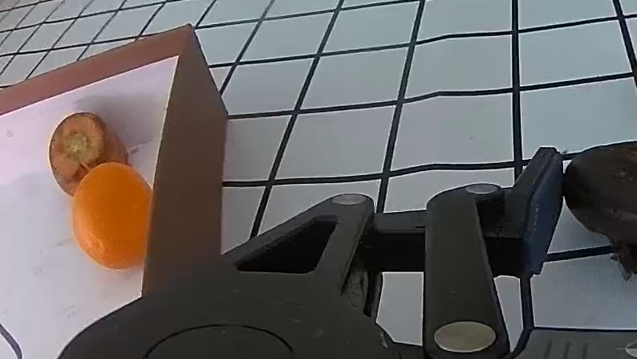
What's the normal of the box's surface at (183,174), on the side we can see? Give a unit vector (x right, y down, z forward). x=0.95, y=-0.26, z=-0.15
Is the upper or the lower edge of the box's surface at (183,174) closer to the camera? lower
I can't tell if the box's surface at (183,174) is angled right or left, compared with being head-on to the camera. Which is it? right
